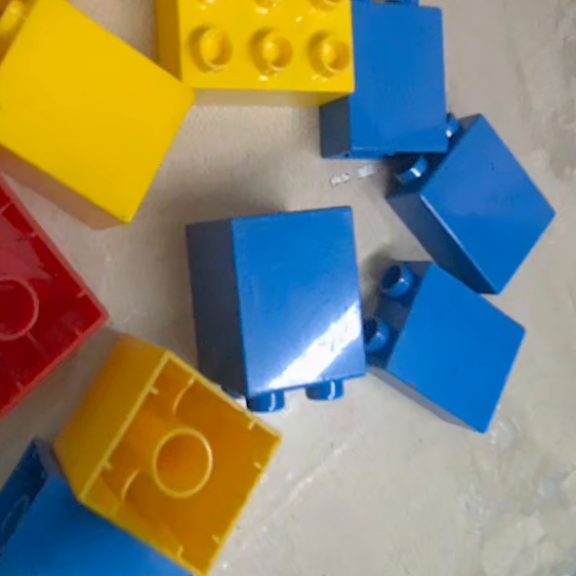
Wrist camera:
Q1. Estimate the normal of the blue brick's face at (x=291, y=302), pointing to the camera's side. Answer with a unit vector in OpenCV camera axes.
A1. (0.40, 0.05, -0.91)

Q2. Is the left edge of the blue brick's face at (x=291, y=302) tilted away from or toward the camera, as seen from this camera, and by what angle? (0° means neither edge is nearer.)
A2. 24 degrees toward

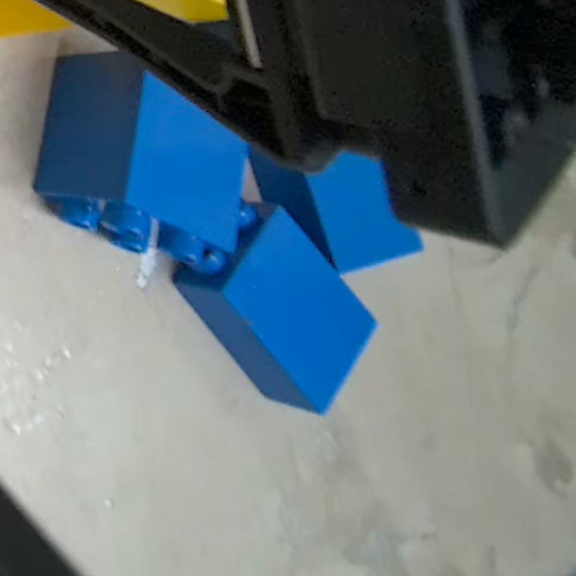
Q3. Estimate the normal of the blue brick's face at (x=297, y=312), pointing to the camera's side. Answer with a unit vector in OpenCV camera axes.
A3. (0.74, 0.05, -0.67)

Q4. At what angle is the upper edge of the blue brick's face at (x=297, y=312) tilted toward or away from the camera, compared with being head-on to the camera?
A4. 6 degrees toward

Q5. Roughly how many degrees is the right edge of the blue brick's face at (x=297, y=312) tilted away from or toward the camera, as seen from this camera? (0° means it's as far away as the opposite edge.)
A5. 48 degrees away

